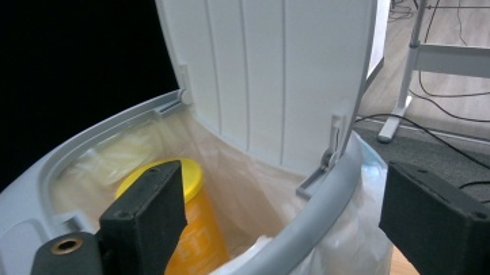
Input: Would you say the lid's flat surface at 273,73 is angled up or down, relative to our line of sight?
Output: down
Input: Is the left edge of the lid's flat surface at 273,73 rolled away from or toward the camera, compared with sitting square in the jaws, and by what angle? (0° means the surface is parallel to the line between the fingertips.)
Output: away by 44 degrees
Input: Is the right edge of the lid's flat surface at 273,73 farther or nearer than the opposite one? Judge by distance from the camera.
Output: nearer
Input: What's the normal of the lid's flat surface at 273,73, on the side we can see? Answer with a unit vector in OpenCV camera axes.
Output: (-0.71, 0.38, -0.59)
